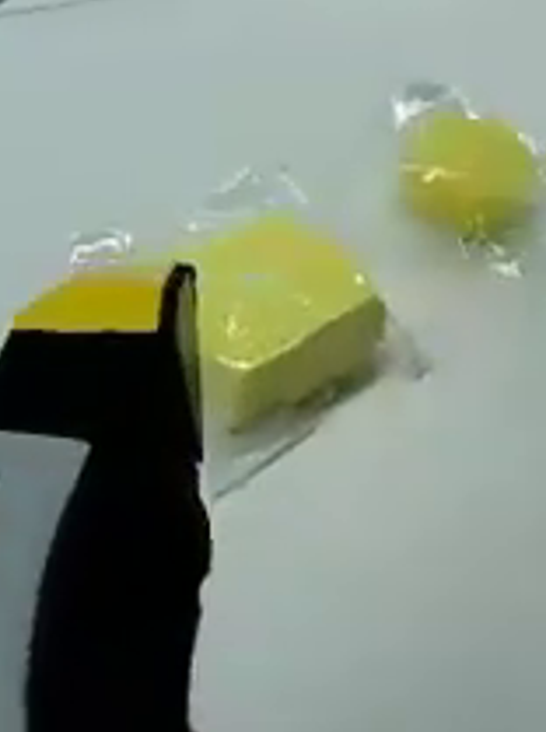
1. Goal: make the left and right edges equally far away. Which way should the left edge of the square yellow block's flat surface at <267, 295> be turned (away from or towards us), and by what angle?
Turn it 6 degrees away from us.
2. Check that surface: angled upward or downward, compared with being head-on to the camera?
Up.
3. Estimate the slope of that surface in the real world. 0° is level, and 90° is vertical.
1 degree.
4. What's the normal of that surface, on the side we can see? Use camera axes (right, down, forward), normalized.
[0.08, -0.60, -0.80]
